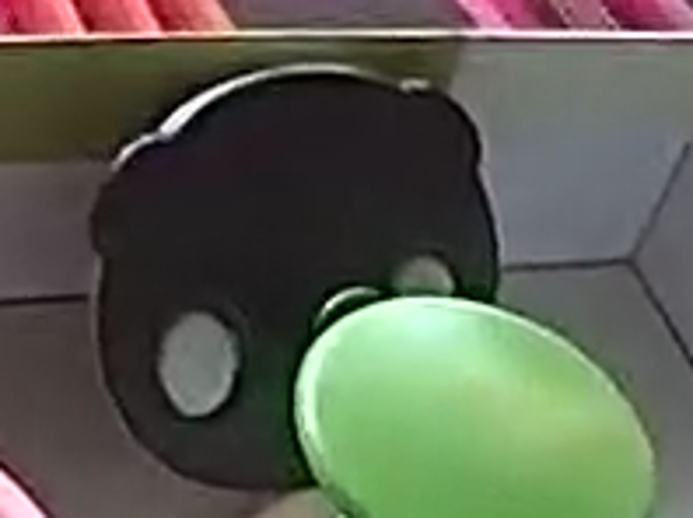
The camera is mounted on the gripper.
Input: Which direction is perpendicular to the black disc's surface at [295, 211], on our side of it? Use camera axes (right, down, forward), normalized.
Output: x=0.54, y=0.03, z=-0.84
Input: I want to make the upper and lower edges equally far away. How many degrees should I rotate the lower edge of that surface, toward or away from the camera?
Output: turn it 1 degree toward the camera
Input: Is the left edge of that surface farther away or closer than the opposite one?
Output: closer
